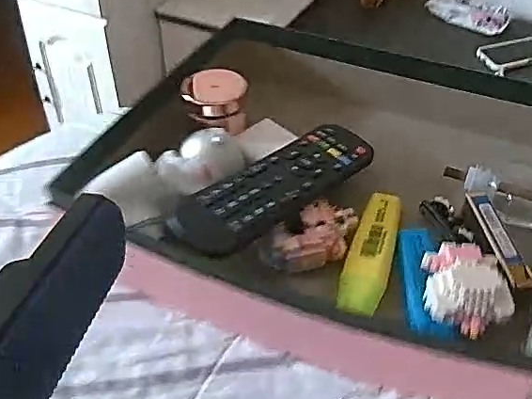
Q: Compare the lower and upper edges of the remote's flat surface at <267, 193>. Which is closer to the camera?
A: lower
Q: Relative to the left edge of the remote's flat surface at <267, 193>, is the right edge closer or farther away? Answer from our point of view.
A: farther away
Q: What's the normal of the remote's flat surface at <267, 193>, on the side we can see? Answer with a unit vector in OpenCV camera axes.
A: [0.13, -0.69, -0.71]
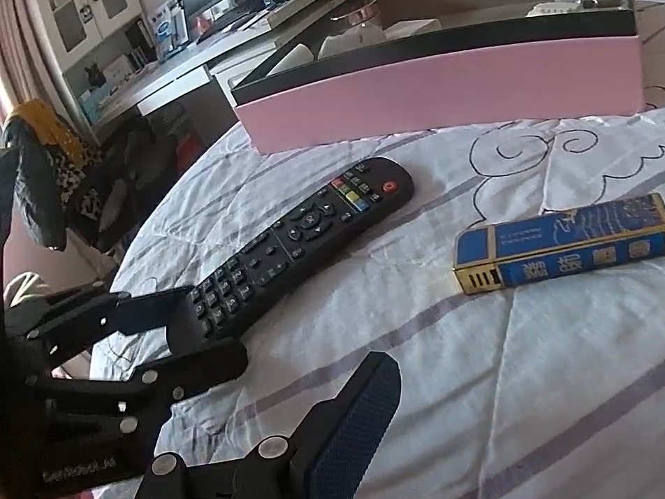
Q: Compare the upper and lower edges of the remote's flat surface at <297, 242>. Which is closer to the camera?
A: lower
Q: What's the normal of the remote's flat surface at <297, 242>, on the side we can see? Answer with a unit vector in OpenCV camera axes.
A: [-0.40, -0.64, -0.66]
